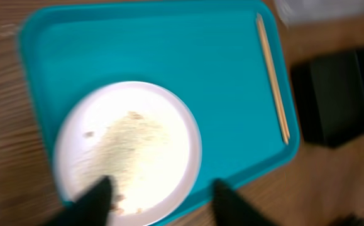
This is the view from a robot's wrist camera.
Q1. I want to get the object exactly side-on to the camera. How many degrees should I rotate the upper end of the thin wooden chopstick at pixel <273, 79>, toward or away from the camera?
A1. Turn it 2 degrees away from the camera.

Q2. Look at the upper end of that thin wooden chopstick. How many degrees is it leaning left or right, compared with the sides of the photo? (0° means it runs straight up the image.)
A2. 13 degrees left.

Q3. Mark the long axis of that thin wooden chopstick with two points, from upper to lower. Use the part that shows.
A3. <257, 14> and <287, 144>

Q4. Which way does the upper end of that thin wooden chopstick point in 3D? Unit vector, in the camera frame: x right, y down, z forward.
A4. [-0.25, -0.97, -0.07]

